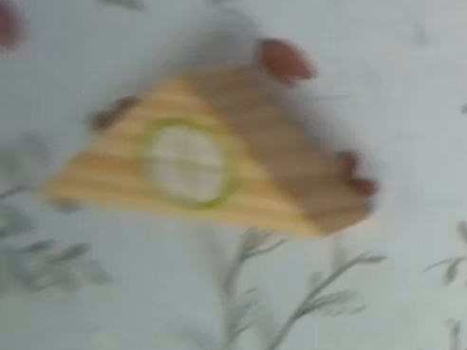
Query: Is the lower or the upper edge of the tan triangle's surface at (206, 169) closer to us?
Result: upper
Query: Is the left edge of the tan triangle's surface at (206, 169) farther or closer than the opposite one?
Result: farther
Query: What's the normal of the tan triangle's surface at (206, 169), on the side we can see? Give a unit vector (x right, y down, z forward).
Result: [-0.67, 0.30, -0.67]
